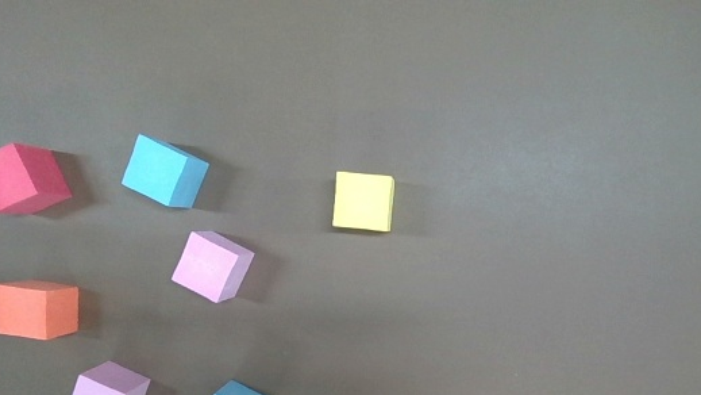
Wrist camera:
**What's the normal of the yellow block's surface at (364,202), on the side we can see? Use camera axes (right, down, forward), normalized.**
(-0.16, -0.07, -0.98)

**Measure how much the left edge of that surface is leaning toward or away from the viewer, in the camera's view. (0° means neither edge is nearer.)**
8 degrees away from the viewer

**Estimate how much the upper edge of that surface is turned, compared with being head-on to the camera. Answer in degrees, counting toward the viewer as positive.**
-3

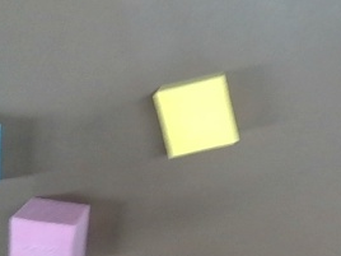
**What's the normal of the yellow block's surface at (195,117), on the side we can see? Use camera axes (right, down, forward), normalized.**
(-0.10, 0.17, -0.98)

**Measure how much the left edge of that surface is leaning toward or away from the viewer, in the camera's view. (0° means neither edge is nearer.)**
3 degrees away from the viewer

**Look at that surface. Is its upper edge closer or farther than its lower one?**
Closer

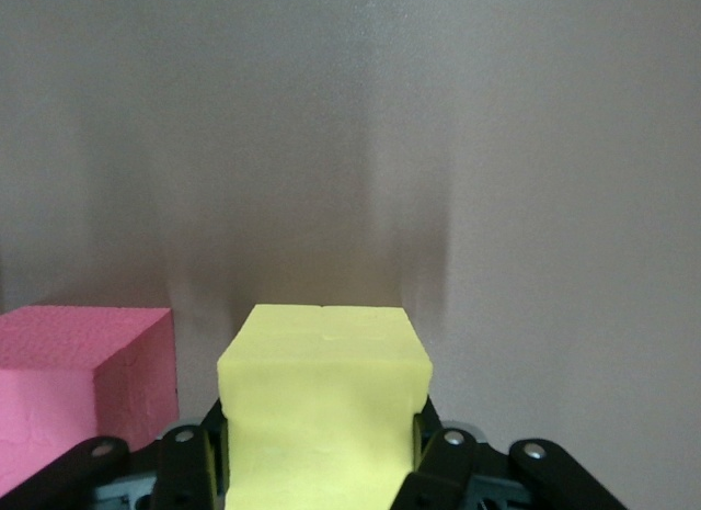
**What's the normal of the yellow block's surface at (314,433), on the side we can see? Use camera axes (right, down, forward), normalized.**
(0.09, 0.12, -0.99)

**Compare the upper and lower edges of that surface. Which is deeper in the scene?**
The lower edge

